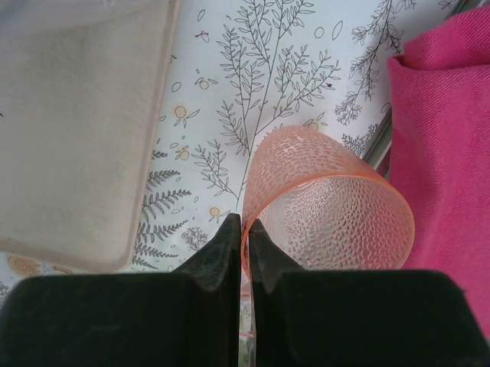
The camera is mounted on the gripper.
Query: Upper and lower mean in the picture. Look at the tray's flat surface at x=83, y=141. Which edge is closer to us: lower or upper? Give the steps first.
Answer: Normal (right, down, forward): [-0.02, 0.49, -0.87]
Result: the upper edge
